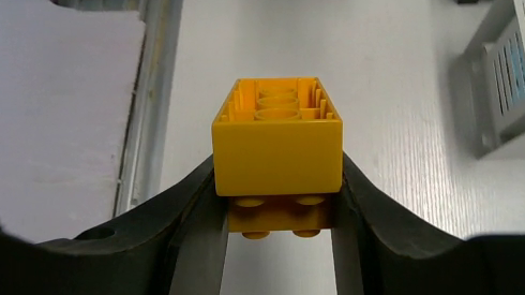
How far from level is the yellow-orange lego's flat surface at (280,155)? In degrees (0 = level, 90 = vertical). 30°
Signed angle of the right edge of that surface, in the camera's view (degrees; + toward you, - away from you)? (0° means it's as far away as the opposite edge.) 1
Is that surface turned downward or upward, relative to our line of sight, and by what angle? 17° down
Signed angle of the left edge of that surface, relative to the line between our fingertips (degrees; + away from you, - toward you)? -2
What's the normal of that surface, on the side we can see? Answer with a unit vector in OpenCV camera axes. x=-0.05, y=0.28, z=-0.96
